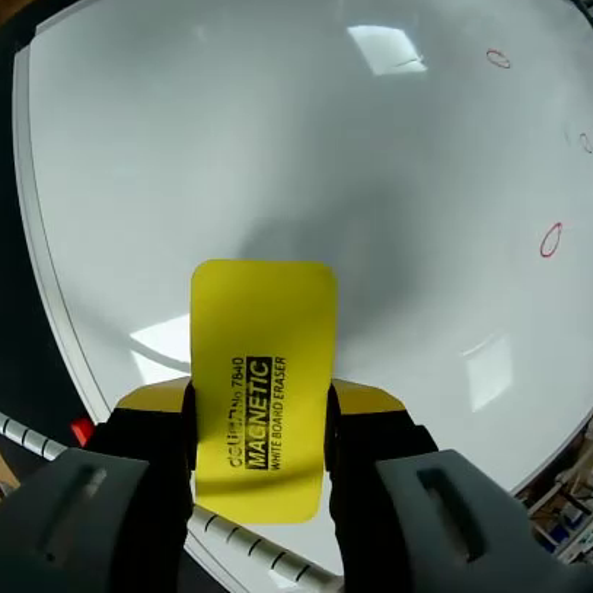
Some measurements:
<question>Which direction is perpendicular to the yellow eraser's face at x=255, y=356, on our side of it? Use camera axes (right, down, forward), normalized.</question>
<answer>(0.14, -0.02, -0.99)</answer>
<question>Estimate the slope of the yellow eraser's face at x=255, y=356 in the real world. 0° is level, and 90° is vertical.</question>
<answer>9°</answer>
